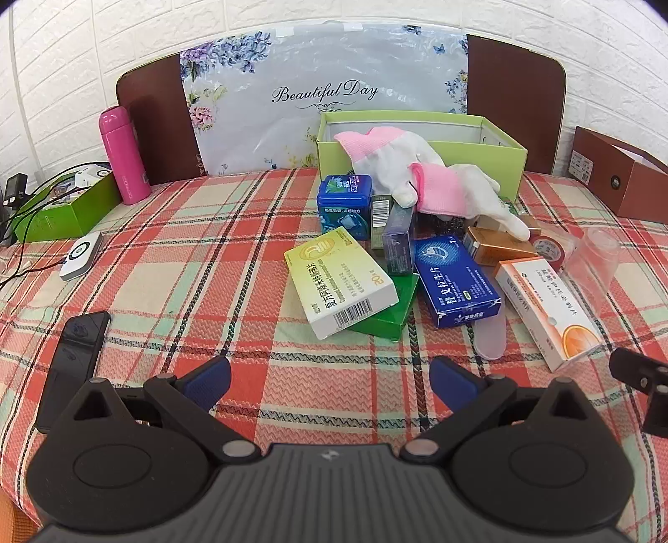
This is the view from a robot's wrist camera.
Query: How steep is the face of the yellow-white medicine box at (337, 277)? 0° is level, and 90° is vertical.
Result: 14°
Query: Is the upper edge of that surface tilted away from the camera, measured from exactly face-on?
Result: Yes
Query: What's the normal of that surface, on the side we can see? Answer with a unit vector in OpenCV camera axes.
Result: [-0.29, -0.75, -0.60]
